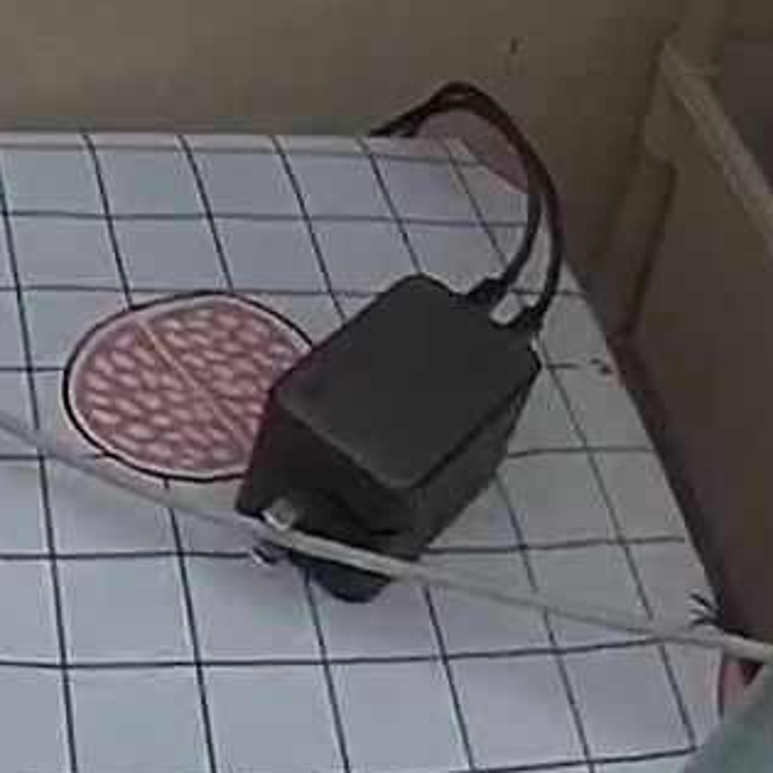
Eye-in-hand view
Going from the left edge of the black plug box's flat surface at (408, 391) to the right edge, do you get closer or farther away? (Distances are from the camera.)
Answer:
Farther away
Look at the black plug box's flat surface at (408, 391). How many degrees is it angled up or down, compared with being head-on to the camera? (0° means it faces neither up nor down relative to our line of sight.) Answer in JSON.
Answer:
{"direction": "up", "degrees": 45}
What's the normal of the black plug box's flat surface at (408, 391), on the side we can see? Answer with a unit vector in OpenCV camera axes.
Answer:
[0.26, -0.69, -0.68]
